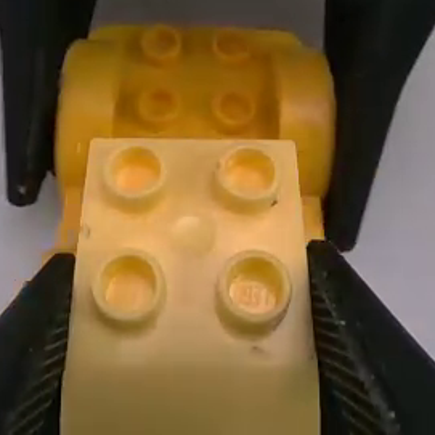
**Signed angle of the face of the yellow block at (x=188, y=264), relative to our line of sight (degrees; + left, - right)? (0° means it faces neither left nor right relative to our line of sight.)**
0

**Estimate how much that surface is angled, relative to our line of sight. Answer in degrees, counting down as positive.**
-21

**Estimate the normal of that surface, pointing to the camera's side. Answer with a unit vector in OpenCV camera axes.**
(0.04, -0.42, -0.90)

